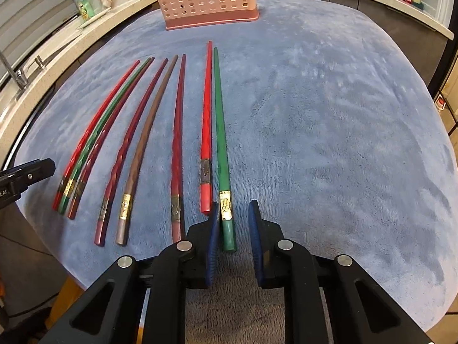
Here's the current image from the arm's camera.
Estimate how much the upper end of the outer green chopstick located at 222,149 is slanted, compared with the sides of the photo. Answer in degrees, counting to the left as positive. 4
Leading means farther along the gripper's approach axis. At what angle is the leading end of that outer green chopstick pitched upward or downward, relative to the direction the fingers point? Up by 44 degrees
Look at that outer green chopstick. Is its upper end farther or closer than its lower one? Farther
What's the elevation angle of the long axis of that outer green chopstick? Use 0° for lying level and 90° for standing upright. 1 degree
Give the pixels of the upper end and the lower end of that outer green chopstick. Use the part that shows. 215,47 and 230,252
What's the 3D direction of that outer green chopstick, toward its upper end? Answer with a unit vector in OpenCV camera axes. x=-0.08, y=-0.88, z=0.47
